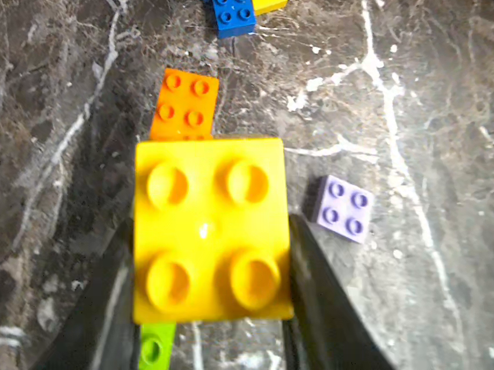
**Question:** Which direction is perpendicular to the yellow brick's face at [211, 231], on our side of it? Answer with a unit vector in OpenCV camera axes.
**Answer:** x=0.12, y=0.12, z=-0.99

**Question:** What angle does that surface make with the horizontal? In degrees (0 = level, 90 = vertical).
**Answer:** 10°

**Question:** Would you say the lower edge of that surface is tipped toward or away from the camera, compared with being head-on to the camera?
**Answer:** away from the camera

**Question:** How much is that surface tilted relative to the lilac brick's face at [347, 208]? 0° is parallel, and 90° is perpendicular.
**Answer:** 9°

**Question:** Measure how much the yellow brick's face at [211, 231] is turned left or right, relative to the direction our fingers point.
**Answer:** 1° right

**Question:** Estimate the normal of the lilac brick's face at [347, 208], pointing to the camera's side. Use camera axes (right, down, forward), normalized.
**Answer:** x=0.10, y=-0.03, z=-0.99

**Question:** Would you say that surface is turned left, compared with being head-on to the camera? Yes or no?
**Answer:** no

